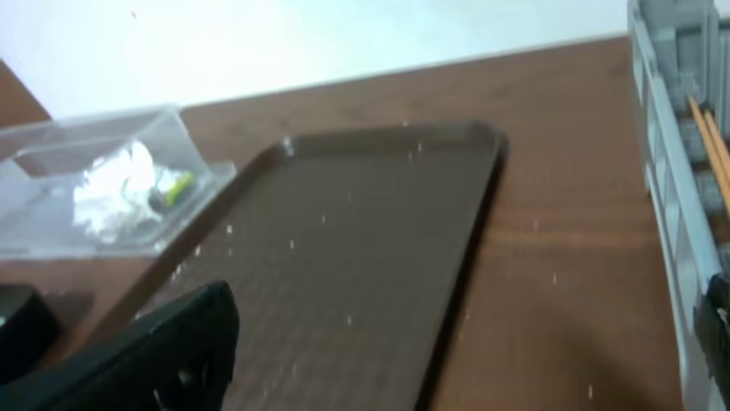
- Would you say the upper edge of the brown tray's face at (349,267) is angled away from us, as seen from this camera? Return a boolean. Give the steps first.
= Normal (right, down, forward): (-0.37, -0.73, -0.57)
Result: true
